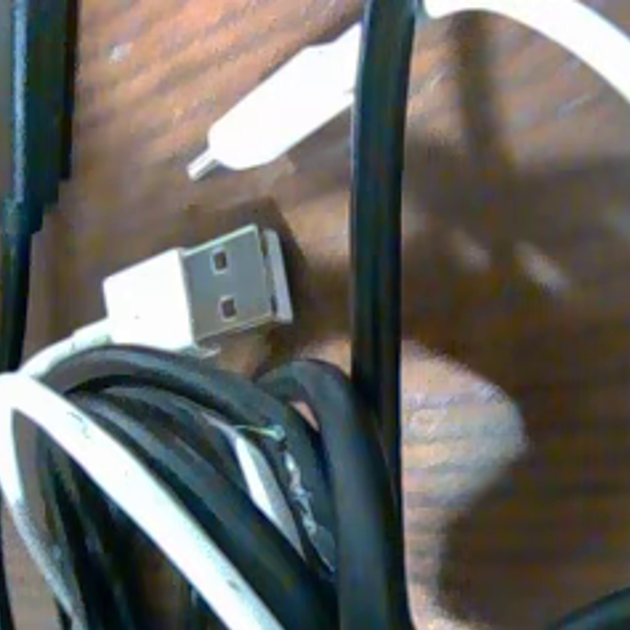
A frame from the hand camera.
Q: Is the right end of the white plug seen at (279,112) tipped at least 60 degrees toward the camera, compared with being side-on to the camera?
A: nope
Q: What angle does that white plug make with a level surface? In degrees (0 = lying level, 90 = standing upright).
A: 1 degree
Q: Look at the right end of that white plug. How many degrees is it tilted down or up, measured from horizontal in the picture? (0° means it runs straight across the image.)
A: up by 36 degrees
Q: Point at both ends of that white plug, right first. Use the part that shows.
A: (371,46) and (190,176)
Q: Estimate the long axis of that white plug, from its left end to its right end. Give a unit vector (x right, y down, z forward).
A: [0.69, -0.33, -0.64]
